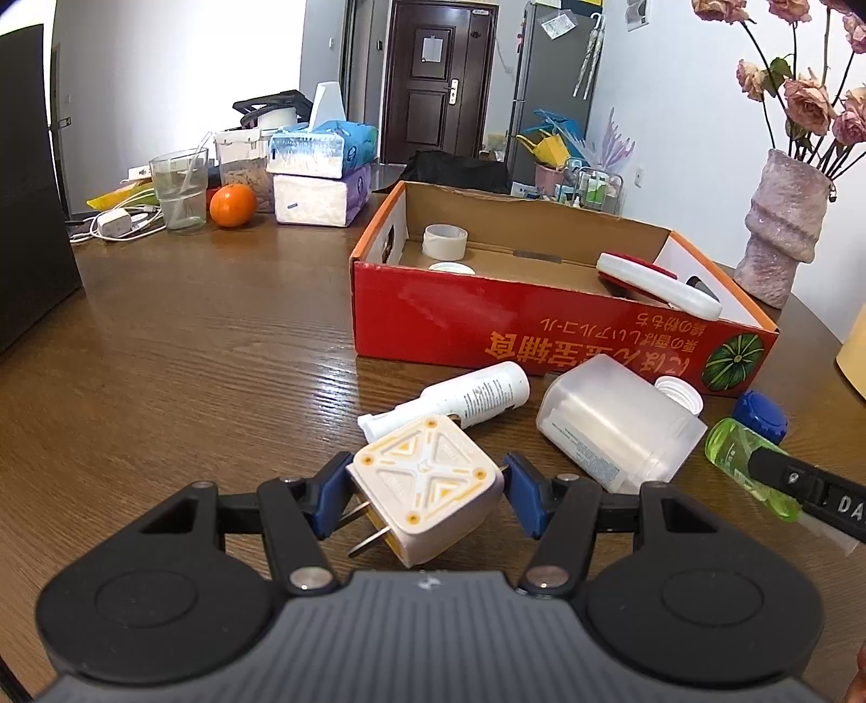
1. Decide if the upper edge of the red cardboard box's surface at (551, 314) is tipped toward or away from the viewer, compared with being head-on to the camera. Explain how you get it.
Normal (right, down, forward): [-0.06, 0.63, -0.77]
Result: toward
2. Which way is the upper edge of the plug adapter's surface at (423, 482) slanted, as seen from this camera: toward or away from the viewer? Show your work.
Normal (right, down, forward): [0.00, -0.81, -0.59]
Result: away
